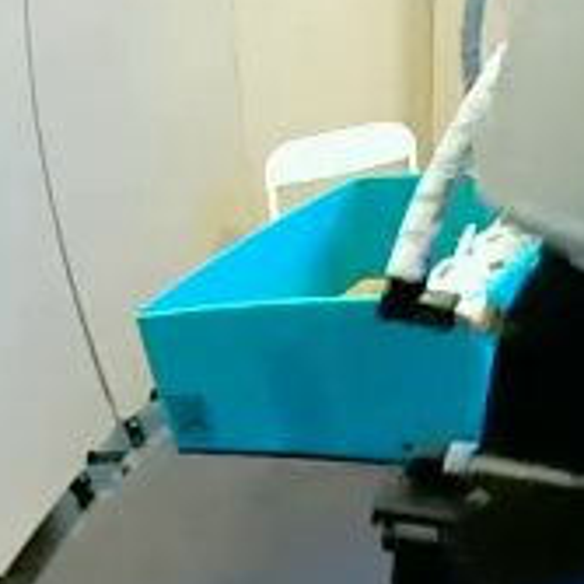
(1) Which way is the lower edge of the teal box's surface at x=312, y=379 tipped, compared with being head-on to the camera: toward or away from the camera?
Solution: away
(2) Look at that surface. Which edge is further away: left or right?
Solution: left
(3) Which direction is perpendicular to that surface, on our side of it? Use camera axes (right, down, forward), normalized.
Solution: x=-0.51, y=0.41, z=-0.76
